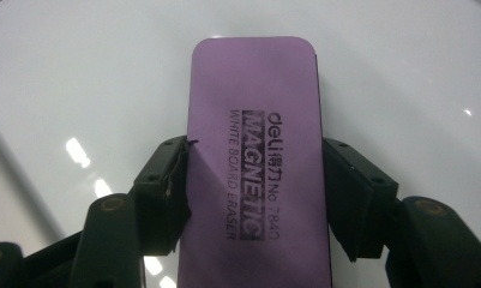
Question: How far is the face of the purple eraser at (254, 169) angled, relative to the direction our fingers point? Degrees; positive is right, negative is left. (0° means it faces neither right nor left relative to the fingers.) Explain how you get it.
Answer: Normal (right, down, forward): [-0.01, -0.22, -0.98]
Fingers: [-0.06, -0.29, 0.95]
Result: -5

